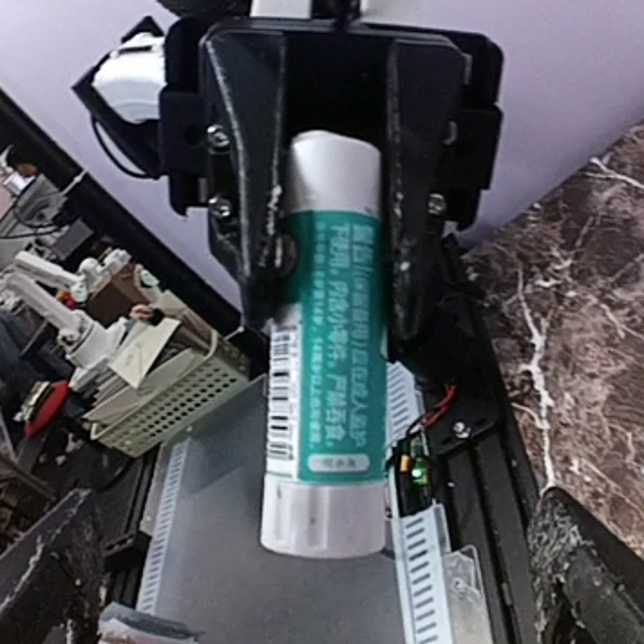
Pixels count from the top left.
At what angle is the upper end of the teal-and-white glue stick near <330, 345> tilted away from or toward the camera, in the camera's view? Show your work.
Ends: upper <336, 133>; lower <323, 558>
Axis, lower to upper (right, down, forward): x=0.03, y=-0.99, z=0.13
Result: 6° away.
